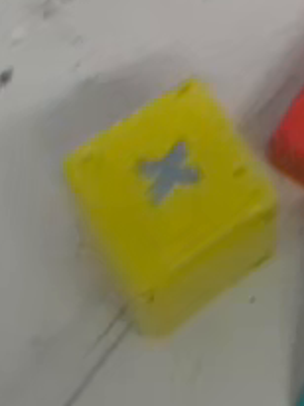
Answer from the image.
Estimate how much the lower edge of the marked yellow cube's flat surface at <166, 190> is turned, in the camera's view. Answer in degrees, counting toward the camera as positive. 19
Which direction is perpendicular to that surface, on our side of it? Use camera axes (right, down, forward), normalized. (-0.08, -0.32, -0.94)
